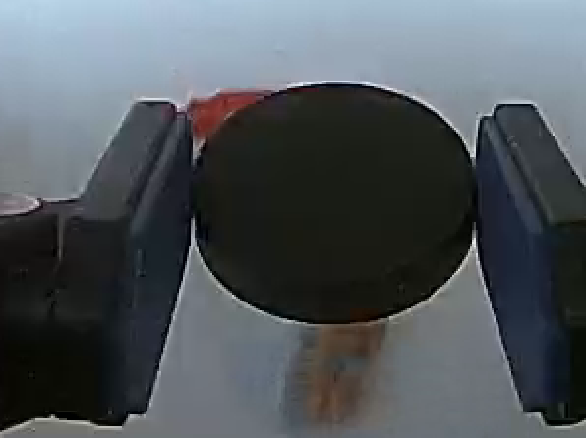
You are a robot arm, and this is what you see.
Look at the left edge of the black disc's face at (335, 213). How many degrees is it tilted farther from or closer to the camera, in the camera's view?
Farther by 1 degree

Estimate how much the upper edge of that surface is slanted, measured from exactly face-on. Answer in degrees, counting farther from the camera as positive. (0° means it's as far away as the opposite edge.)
23

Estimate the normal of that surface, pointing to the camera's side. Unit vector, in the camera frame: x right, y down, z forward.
(-0.05, -0.38, -0.92)

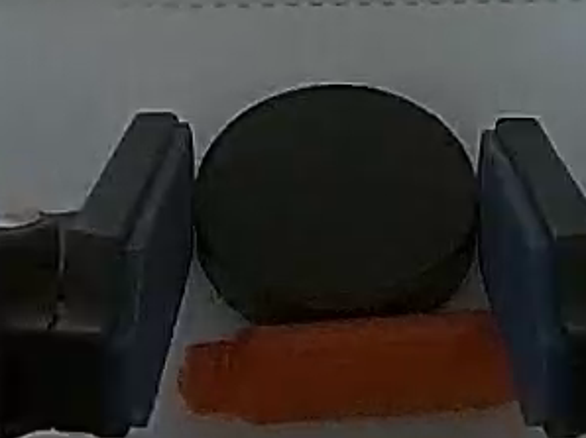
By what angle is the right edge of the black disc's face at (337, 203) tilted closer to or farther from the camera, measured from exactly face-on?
0 degrees

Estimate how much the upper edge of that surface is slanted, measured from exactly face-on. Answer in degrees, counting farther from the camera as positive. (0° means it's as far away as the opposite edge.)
35

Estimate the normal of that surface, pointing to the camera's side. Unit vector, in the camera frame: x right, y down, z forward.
(-0.03, -0.56, -0.83)

